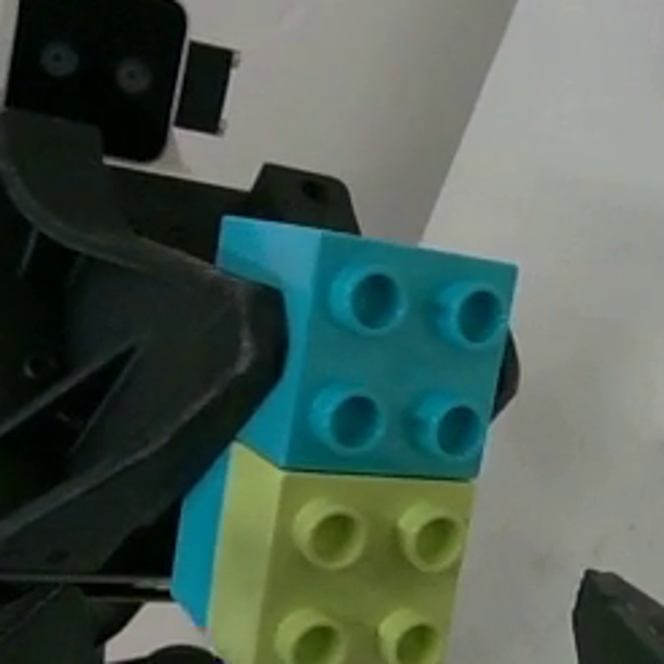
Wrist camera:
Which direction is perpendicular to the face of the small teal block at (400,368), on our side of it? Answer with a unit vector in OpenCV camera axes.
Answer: x=0.33, y=0.09, z=-0.94
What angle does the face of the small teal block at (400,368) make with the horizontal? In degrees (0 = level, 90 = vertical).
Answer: 89 deg
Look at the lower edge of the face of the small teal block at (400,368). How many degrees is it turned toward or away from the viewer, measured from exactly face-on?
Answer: 7 deg away from the viewer
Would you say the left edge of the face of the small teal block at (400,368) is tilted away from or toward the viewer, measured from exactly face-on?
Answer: toward the viewer
